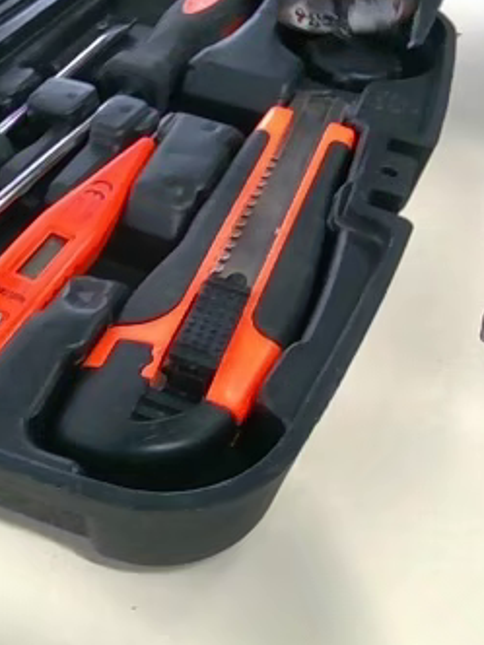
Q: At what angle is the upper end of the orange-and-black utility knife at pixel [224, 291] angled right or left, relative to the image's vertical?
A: 29° right
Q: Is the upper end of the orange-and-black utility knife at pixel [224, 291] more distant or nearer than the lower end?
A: more distant
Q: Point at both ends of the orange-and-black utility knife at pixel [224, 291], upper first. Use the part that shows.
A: [333, 93] and [117, 485]
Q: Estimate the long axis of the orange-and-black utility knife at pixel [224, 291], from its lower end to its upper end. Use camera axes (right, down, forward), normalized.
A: x=0.34, y=-0.67, z=0.67
